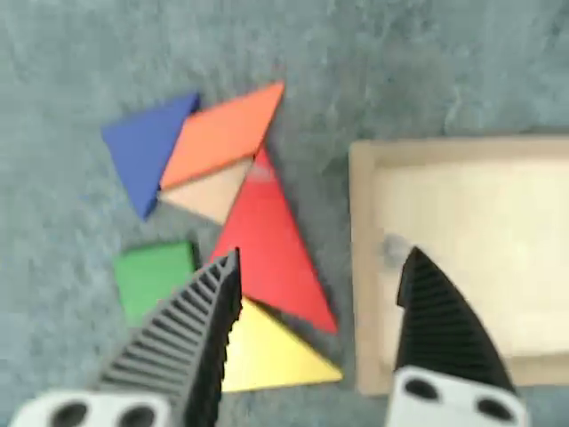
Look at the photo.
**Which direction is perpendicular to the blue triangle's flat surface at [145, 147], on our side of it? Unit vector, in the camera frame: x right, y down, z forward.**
x=0.05, y=0.02, z=-1.00

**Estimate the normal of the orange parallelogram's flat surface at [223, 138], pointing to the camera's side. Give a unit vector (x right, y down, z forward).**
x=0.05, y=0.04, z=-1.00

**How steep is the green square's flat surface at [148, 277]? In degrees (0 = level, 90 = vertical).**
3°.

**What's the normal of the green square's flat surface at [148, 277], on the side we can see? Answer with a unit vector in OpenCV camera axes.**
x=0.08, y=0.00, z=-1.00

